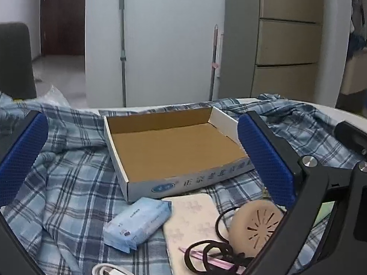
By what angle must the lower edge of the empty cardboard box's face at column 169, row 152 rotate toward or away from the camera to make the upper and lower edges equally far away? turn it 53 deg away from the camera
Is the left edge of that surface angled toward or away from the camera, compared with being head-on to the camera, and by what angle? 10 deg toward
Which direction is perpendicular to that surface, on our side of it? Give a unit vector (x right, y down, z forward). (0.12, -0.84, -0.54)
